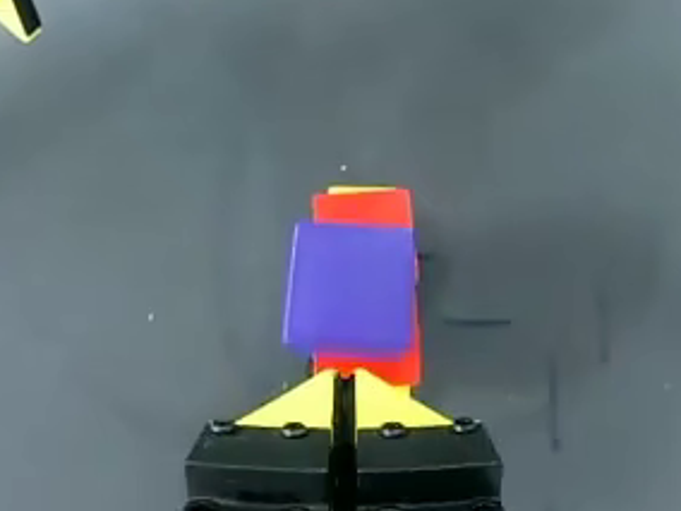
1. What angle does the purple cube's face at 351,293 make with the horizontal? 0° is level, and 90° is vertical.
17 degrees.
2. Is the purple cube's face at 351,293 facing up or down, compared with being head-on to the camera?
Up.
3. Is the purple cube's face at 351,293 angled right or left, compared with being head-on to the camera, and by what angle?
1 degree right.
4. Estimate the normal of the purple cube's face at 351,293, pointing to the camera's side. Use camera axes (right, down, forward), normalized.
[0.00, -0.53, -0.85]
